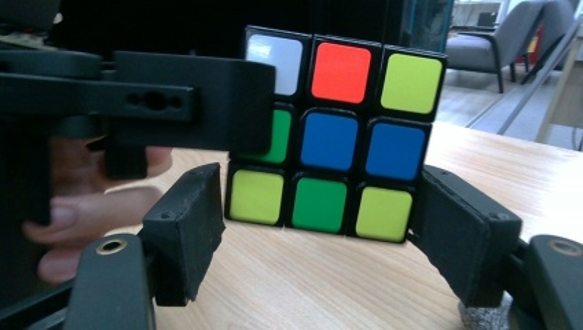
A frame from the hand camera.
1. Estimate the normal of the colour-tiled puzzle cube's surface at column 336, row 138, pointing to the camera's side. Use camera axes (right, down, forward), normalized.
(0.14, 0.23, -0.96)
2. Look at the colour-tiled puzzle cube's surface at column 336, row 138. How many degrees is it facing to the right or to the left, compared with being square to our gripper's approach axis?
To the right by 8°
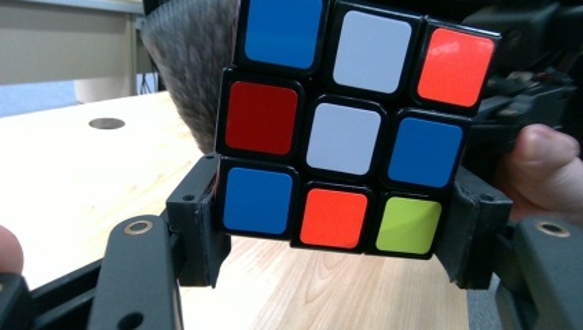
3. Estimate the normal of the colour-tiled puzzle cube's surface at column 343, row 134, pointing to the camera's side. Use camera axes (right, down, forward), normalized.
(0.03, 0.27, -0.96)
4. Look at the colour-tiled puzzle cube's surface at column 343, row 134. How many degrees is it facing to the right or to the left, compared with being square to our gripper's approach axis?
To the right by 1°
